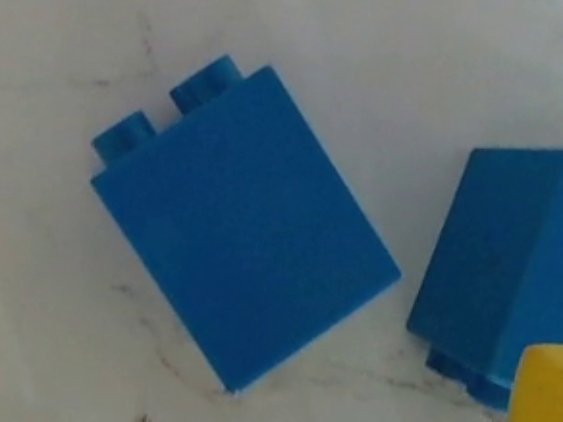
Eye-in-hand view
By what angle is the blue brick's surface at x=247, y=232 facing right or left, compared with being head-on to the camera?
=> 8 deg right
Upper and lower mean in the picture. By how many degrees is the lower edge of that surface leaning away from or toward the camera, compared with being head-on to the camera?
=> 7 deg away
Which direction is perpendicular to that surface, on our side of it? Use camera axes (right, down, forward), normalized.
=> x=0.18, y=0.10, z=-0.98
